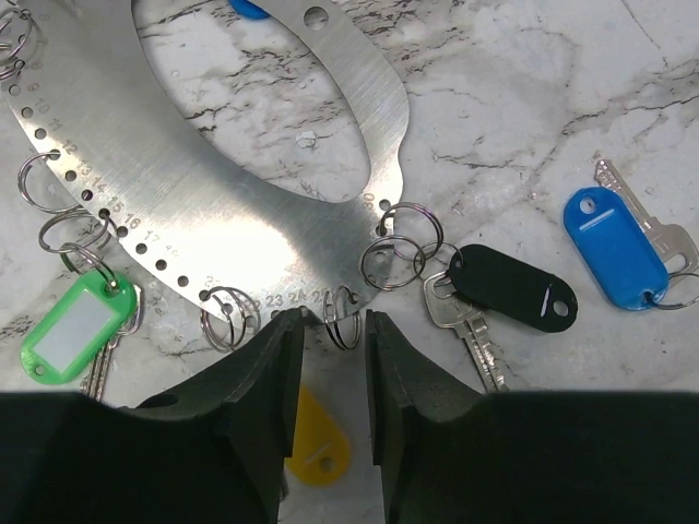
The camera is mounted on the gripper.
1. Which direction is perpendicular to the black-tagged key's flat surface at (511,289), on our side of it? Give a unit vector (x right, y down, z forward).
[-0.01, -0.18, -0.98]
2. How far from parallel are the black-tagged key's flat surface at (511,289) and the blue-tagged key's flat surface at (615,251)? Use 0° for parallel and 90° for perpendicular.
11°
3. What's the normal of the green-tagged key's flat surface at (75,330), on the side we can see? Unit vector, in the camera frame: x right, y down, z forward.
[-0.01, -0.03, -1.00]
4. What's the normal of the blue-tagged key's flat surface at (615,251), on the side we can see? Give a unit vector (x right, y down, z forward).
[-0.16, -0.07, -0.98]
